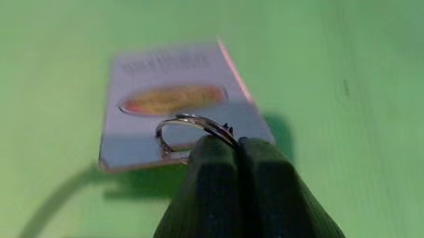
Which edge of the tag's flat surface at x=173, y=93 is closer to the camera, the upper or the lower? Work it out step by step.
Normal (right, down, forward): (0.02, -0.55, -0.84)
Result: lower

